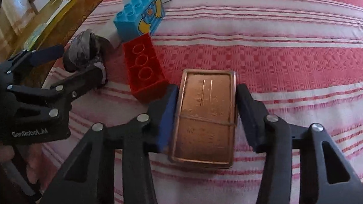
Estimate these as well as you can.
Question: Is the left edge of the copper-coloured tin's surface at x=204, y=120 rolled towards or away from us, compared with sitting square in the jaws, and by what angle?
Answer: away by 3 degrees

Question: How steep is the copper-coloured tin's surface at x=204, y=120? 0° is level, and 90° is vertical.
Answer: 3 degrees

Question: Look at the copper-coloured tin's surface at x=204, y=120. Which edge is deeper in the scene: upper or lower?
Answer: upper

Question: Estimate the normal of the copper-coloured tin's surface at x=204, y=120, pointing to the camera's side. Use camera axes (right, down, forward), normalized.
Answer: (-0.19, -0.34, -0.92)

